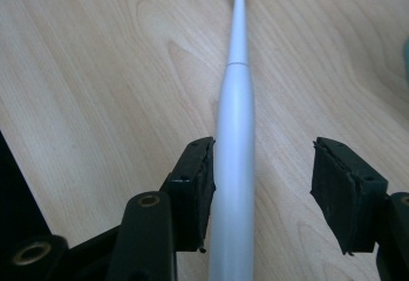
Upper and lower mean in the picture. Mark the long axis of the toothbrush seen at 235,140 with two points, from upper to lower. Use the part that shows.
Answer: 239,0 and 231,280
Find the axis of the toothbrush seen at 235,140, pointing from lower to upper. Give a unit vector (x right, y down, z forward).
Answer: x=0.06, y=-0.96, z=0.27
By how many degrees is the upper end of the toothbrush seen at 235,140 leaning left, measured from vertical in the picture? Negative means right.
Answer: -2
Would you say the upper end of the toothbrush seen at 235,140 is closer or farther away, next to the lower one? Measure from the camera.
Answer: Farther away.
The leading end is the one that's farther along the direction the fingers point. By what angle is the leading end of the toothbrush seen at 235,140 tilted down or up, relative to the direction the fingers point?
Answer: 56° up.
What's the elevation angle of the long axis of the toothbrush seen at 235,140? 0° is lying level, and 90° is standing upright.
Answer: 5°.
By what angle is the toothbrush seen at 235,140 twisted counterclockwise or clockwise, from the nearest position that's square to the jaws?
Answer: 1° clockwise.
